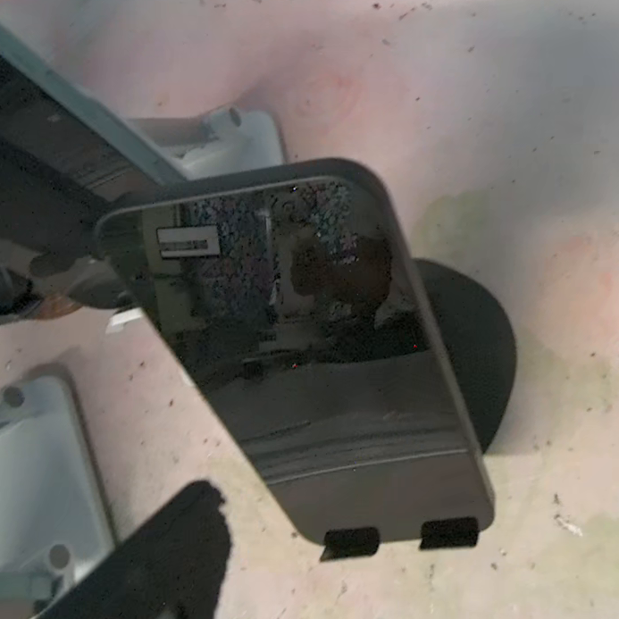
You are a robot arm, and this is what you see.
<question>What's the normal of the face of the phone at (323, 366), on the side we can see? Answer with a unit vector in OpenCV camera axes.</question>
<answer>(-0.21, 0.72, -0.66)</answer>
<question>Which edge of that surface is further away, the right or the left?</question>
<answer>The left edge.</answer>
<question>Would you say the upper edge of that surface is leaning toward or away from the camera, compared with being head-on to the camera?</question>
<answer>Toward the camera.</answer>
